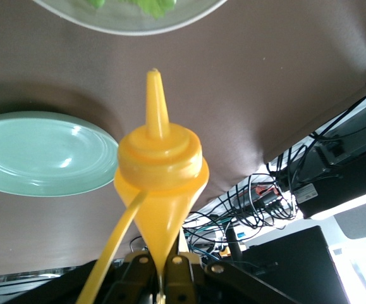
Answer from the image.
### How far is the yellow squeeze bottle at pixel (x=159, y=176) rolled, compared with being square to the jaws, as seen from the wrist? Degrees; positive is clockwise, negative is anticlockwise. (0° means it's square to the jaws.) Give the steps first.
Ends: upper (x=157, y=69); lower (x=161, y=292)
Axis, lower to upper (right, down, forward): (-0.01, -1.00, -0.10)
Fingers: (0.00, -0.11, 0.99)
Result: 0

